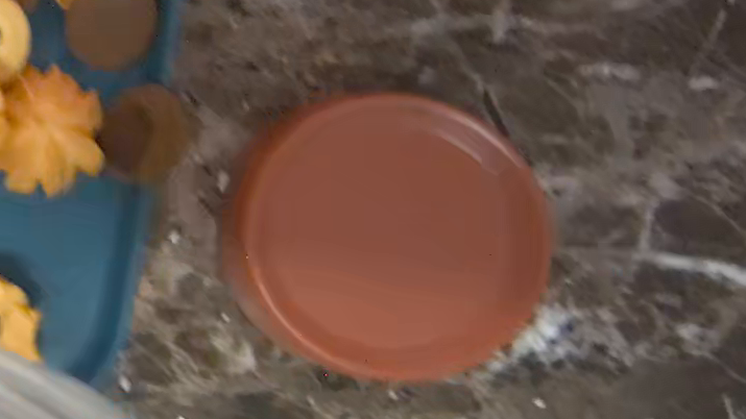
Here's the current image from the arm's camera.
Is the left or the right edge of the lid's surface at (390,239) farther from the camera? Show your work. Normal (right, down, forward): x=0.42, y=-0.01, z=-0.91
Result: right
